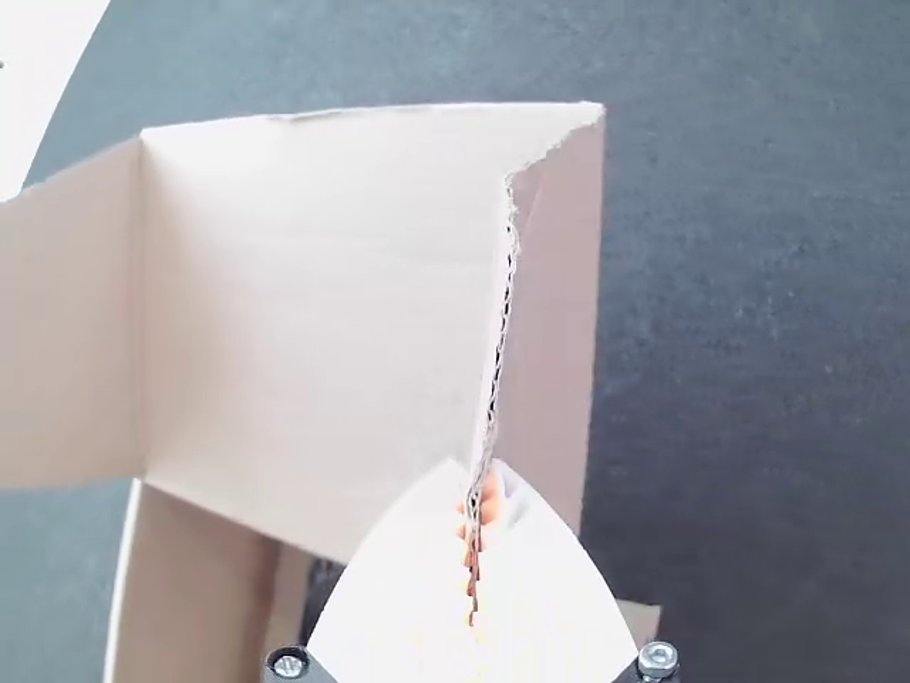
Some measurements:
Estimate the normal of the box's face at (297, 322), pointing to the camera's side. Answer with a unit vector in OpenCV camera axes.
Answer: (-0.47, 0.08, -0.88)
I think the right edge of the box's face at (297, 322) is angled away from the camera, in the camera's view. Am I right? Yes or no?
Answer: no
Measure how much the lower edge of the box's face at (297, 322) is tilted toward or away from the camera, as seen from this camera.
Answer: away by 5 degrees
